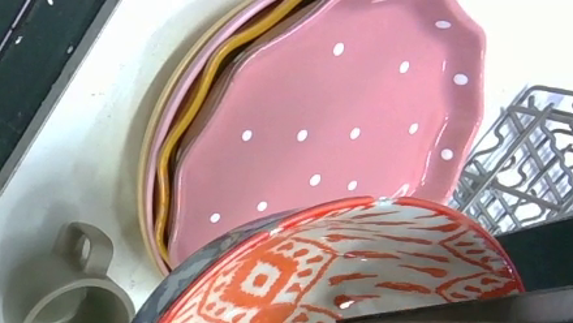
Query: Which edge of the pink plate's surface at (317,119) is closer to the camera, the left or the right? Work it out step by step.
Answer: Normal (right, down, forward): [0.58, 0.43, -0.69]
Result: Left
